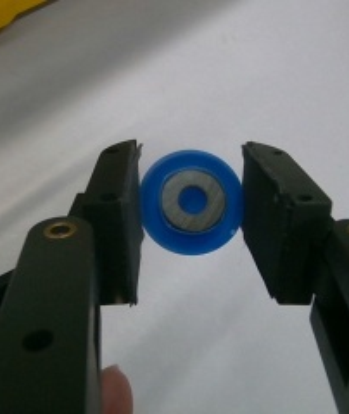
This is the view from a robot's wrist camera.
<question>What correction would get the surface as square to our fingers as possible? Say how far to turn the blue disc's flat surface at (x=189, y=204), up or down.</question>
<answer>turn it 15° down</answer>
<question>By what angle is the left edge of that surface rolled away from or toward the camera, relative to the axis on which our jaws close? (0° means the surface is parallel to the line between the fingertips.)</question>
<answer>1° toward the camera</answer>
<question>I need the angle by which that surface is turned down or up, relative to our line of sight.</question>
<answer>2° down</answer>
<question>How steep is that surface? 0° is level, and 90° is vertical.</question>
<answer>27°</answer>
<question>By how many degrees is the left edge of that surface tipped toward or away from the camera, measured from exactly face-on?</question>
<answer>4° toward the camera</answer>
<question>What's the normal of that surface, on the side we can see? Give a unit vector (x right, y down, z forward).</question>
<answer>[0.03, 0.04, -1.00]</answer>
